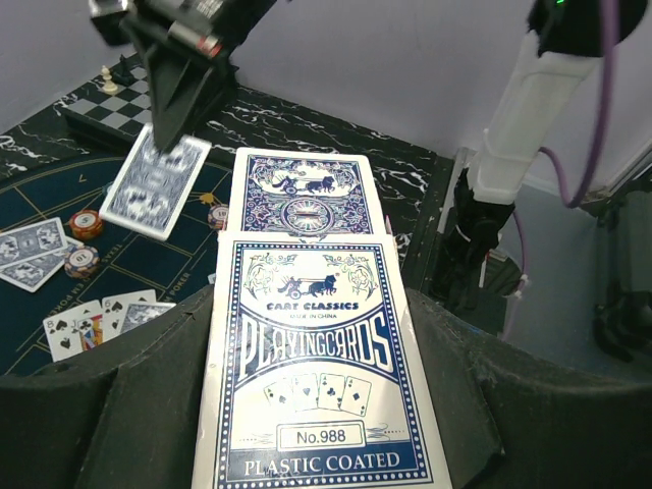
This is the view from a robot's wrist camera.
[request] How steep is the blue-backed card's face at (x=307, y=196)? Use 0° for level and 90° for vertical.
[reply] 6 degrees.
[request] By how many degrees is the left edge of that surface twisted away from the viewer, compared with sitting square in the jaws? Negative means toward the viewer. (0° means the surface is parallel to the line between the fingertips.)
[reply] -4
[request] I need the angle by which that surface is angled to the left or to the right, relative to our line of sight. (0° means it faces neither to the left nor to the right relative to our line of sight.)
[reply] 5 degrees to the right.
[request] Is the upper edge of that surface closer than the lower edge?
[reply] No.
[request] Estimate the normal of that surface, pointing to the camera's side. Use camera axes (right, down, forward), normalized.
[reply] [0.09, -0.68, -0.72]
